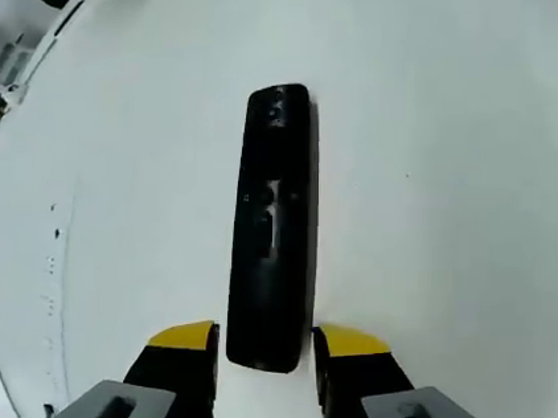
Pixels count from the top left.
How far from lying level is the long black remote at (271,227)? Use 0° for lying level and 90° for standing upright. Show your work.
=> Ends: upper (280,82); lower (261,371)
Axis, lower to upper (right, down, forward): [0.06, -0.97, 0.23]
Up: [-0.30, -0.21, -0.93]
Result: 1 degree.
